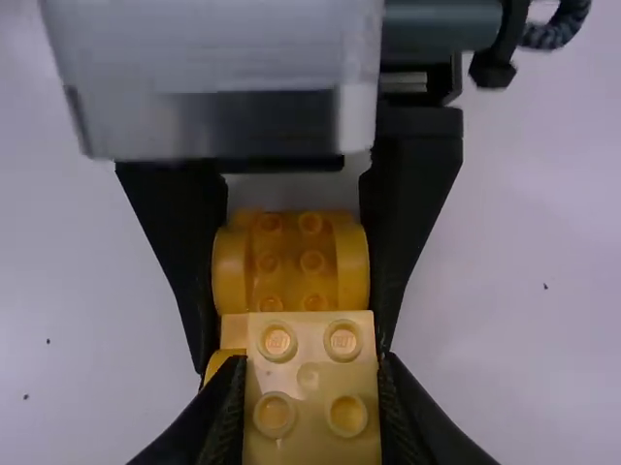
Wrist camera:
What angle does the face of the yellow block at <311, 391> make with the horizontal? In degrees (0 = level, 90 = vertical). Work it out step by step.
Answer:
Normal (right, down, forward): [0.03, -0.42, -0.91]
Up: [0.01, -0.44, -0.90]
Result: 2°
